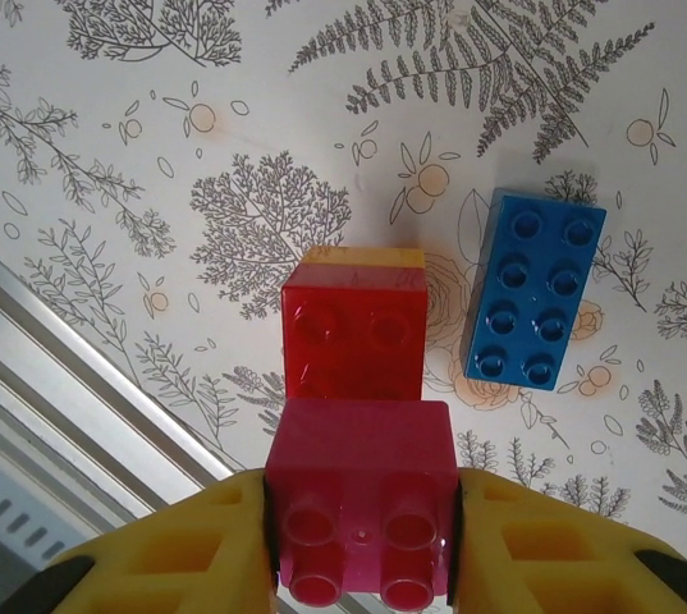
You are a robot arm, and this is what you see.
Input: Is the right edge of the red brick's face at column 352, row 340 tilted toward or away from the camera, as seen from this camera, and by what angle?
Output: Toward the camera by 3°
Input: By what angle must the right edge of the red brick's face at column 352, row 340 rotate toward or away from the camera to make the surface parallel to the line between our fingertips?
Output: Turn it away from the camera by 3°
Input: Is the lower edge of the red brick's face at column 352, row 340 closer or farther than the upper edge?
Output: Farther
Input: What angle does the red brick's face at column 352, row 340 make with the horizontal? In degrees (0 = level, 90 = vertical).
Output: 8°
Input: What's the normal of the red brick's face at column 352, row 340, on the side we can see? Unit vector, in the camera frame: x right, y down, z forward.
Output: [-0.07, 0.23, -0.97]
